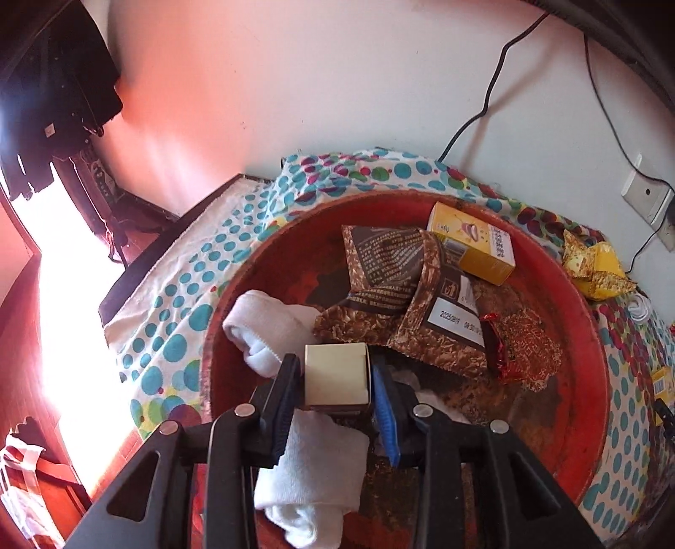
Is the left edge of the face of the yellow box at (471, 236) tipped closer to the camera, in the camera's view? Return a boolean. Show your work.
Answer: Normal (right, down, forward): (0.10, -0.63, -0.77)
Result: true
